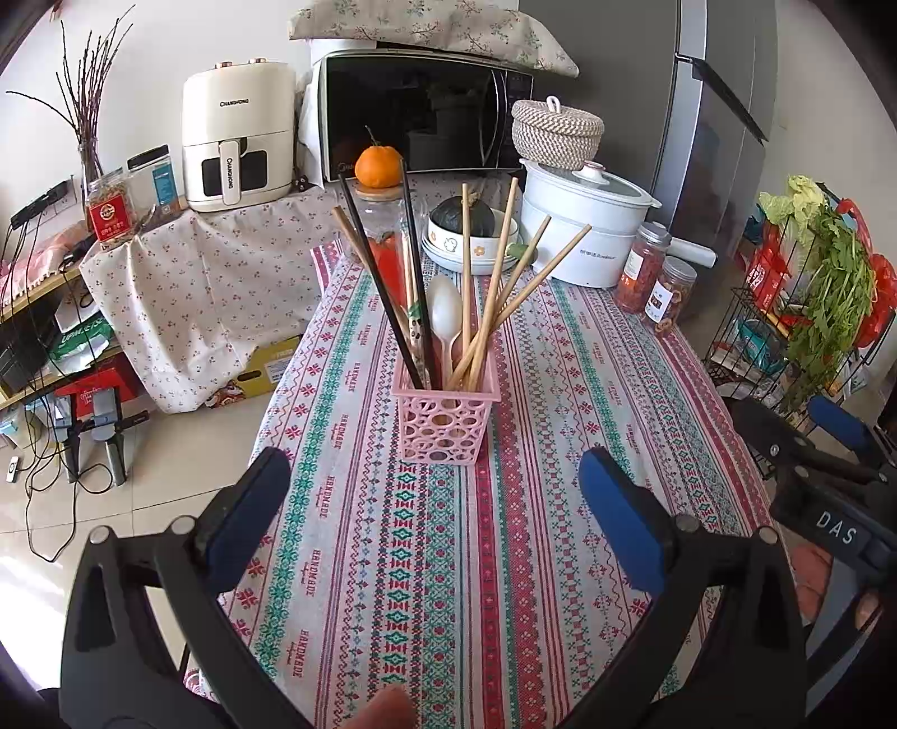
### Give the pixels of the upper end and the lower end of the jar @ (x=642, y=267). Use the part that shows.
(x=658, y=223) and (x=624, y=311)

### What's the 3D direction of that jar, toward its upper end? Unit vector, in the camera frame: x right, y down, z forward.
[0.11, -0.72, -0.69]

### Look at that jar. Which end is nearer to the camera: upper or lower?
the upper end

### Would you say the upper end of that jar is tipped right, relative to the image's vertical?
yes

